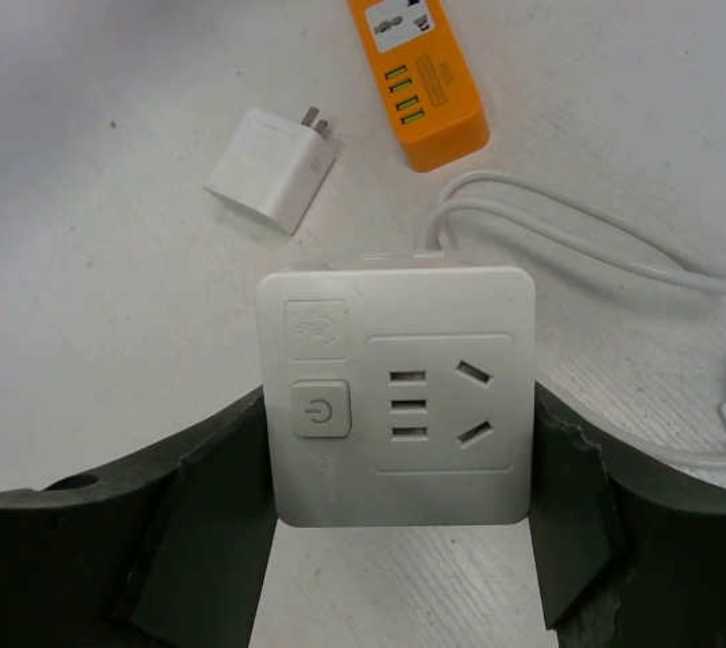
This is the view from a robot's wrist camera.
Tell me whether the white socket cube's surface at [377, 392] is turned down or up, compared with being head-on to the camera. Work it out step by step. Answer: Normal (right, down, forward): x=-0.11, y=0.15, z=-0.98
Result: down
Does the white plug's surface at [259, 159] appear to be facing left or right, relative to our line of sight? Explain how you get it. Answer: Normal (right, down, forward): x=-0.35, y=-0.23, z=-0.91
Result: left
